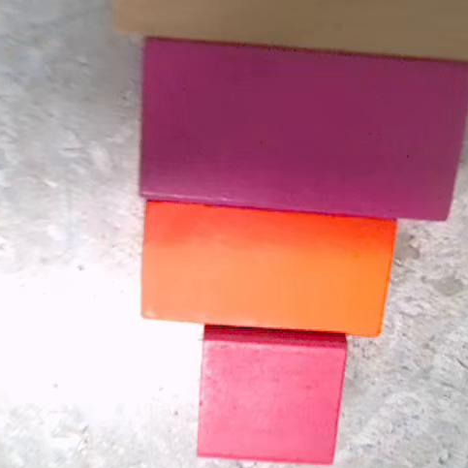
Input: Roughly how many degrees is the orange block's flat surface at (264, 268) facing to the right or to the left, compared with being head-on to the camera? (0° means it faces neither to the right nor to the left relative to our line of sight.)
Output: 6° right.
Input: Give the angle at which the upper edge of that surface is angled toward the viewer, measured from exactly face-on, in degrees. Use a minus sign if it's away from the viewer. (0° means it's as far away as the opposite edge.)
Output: 22
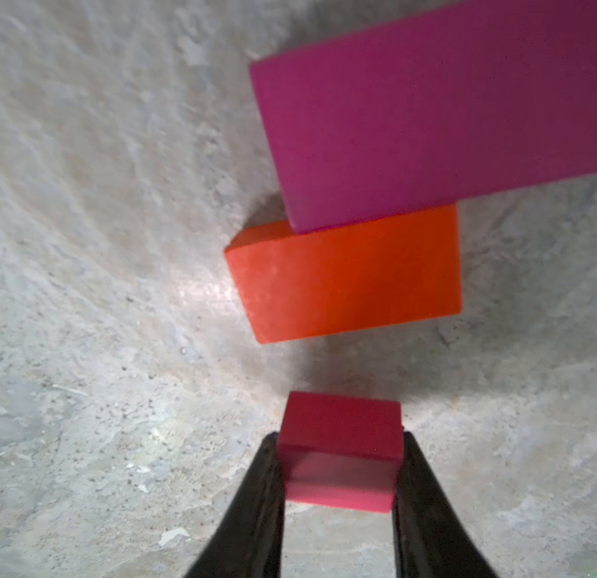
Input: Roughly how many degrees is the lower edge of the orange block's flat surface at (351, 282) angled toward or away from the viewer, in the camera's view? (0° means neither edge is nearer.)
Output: 28° away.
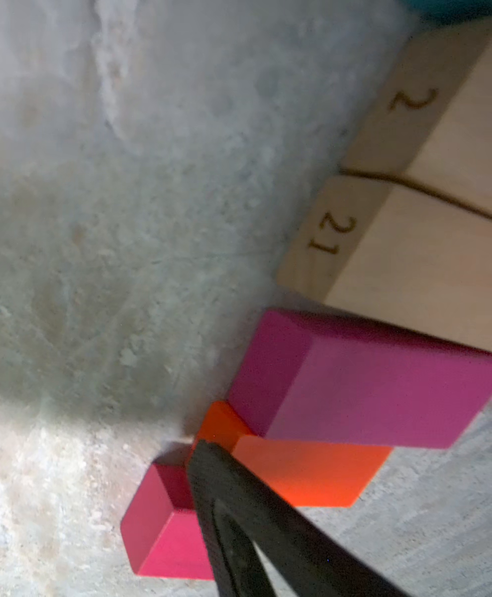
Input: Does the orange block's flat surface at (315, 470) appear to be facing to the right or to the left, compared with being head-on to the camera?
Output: Right.
